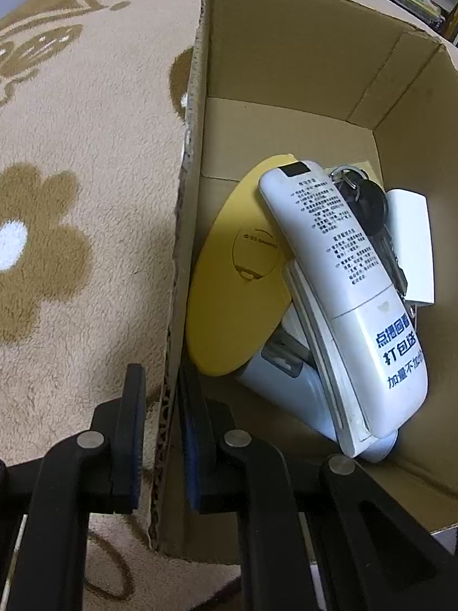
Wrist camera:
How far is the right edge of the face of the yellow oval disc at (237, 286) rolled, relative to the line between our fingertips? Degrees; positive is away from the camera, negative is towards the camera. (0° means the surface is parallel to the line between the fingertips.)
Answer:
-8
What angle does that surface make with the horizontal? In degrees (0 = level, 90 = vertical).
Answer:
5°.
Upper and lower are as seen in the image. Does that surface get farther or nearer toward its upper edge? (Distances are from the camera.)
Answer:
Farther.
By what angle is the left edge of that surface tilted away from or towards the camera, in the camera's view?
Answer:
Towards by 6°.
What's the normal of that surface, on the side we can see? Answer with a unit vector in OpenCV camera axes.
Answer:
(0.08, -0.10, -0.99)
